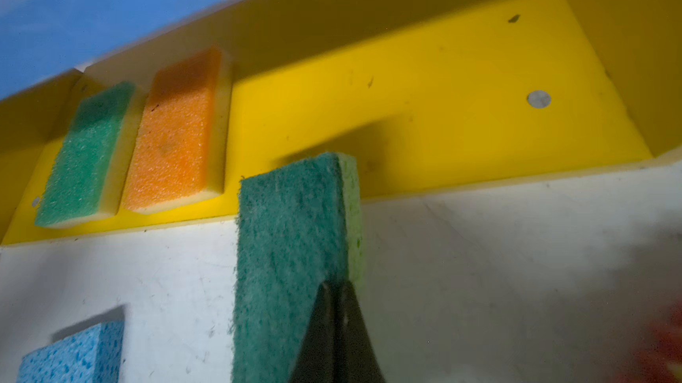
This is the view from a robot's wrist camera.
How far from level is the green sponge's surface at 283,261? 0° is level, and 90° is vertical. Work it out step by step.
Normal (right, down, forward): [-0.53, -0.12, -0.84]
Up: [-0.34, -0.24, -0.91]
Result: 14°
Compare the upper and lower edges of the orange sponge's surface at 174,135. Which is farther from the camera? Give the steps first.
Normal (right, down, forward): [-0.32, -0.23, -0.92]
Result: Upper
